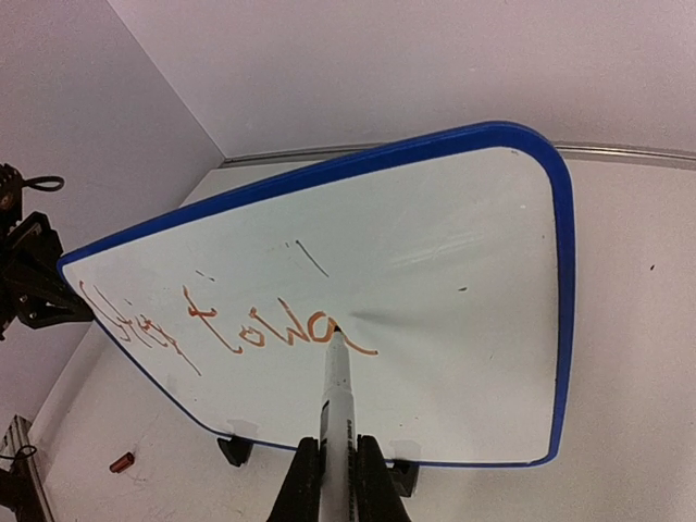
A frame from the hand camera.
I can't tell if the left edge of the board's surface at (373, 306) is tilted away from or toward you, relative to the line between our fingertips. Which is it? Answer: Away from me
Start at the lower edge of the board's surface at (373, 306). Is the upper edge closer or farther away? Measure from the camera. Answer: Closer
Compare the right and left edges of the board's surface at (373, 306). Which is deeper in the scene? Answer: The left edge
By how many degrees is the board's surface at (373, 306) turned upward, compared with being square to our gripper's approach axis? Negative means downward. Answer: -14
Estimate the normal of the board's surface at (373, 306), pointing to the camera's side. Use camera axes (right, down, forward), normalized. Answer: (-0.28, 0.62, -0.74)
